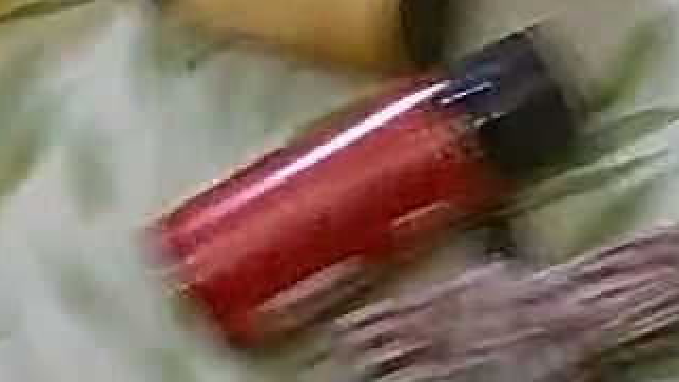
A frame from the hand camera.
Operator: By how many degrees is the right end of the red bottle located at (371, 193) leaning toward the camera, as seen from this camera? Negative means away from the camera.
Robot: 2
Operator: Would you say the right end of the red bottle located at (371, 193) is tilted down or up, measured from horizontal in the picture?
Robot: Up
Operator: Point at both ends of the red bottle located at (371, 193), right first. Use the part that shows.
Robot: (564, 81) and (182, 305)
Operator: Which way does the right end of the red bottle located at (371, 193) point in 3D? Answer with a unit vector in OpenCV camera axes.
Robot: (0.87, -0.50, -0.05)
